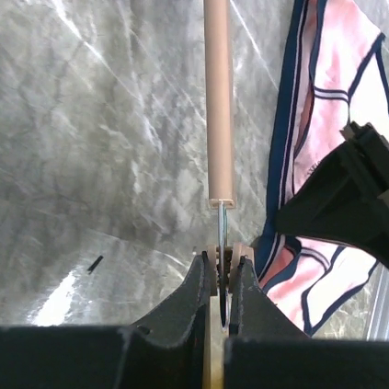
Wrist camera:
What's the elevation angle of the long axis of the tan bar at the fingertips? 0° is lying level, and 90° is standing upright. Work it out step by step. Ends: upper (218, 0); lower (221, 207)
Axis, lower to upper (right, down, forward): [-0.01, -1.00, 0.04]
Up: [0.58, 0.00, -0.81]
Result: 2°
